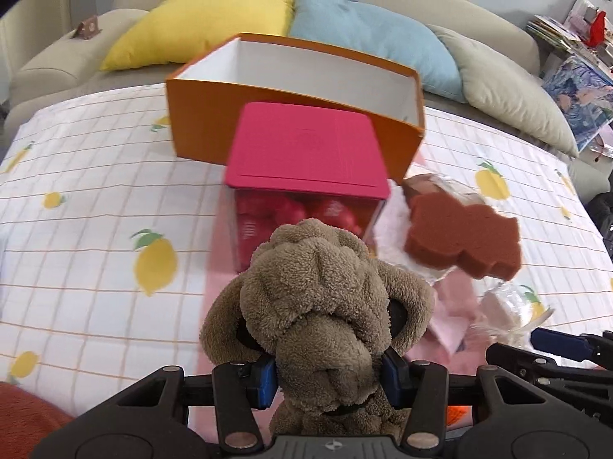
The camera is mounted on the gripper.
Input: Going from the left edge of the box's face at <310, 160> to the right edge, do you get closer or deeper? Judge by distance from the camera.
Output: deeper
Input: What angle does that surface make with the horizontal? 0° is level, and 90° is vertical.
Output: 1°
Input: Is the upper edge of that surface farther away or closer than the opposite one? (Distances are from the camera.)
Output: farther away
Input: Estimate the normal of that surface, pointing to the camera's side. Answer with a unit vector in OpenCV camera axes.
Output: [0.14, -0.60, -0.79]
